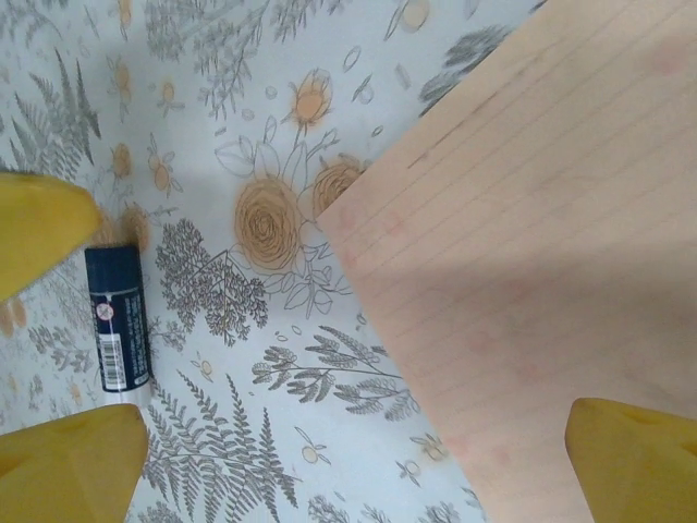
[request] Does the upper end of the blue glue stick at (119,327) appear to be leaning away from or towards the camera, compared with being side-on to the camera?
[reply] Towards
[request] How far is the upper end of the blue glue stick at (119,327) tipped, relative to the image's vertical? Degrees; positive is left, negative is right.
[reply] 9
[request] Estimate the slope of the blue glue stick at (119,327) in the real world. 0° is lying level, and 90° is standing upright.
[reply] 1°
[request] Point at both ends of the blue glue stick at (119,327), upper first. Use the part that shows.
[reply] (107,245) and (132,409)
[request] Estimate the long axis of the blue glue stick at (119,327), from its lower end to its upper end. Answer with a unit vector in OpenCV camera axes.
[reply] (-0.05, -0.98, -0.17)
